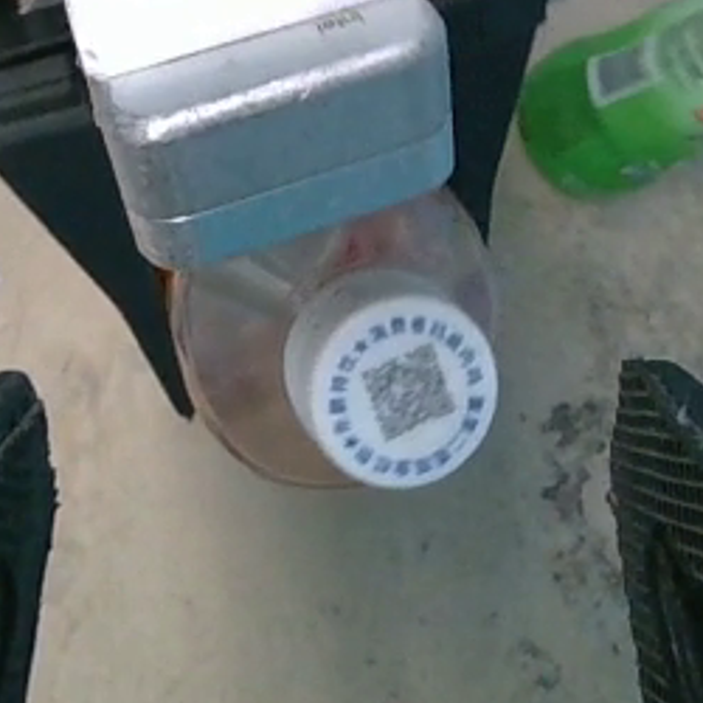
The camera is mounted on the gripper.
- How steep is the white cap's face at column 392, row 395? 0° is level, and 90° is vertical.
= 26°
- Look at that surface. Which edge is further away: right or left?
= right
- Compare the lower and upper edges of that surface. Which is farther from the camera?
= lower
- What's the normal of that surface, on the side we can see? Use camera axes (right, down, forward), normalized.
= x=0.24, y=0.26, z=-0.93
